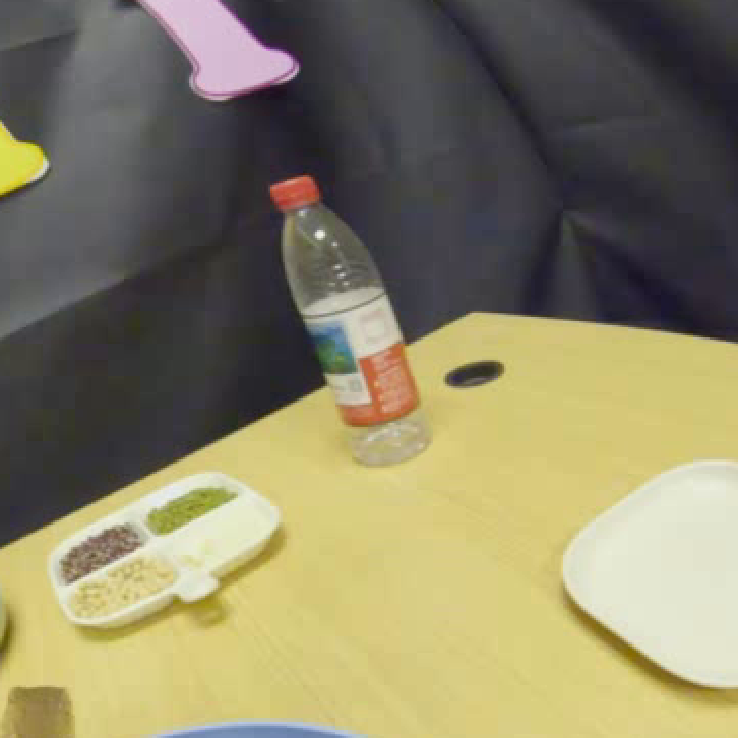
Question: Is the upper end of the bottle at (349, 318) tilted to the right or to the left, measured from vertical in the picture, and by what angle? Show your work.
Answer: Ends: upper (289, 178); lower (392, 464)
Result: left by 20 degrees

